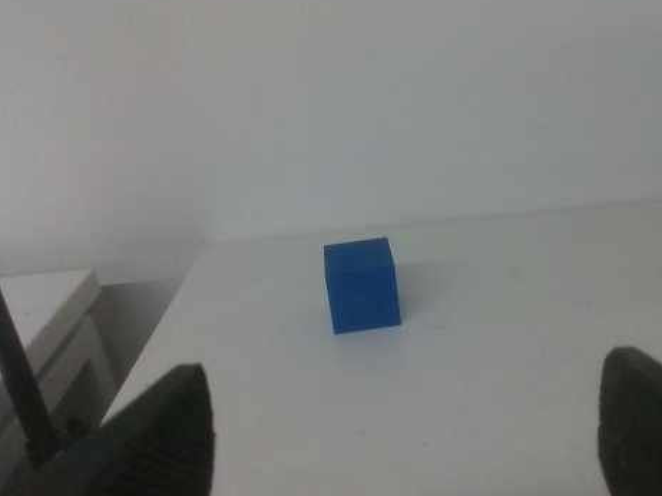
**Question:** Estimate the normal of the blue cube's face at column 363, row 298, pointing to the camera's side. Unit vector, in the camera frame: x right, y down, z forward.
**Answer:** (0.03, 0.52, -0.86)

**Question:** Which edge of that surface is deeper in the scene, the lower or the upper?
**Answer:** Lower

